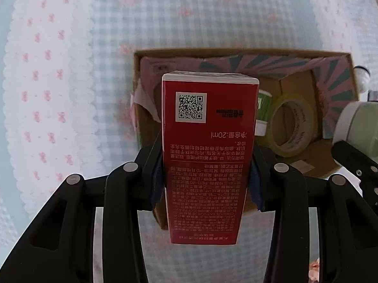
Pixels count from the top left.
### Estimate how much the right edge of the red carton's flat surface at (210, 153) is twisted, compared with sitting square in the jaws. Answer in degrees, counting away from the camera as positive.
1

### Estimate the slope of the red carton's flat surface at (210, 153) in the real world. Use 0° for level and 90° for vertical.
17°

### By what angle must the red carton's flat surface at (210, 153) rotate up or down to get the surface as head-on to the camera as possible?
Turn it up by 24°

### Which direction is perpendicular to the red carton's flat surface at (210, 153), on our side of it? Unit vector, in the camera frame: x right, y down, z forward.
(-0.05, 0.35, -0.94)

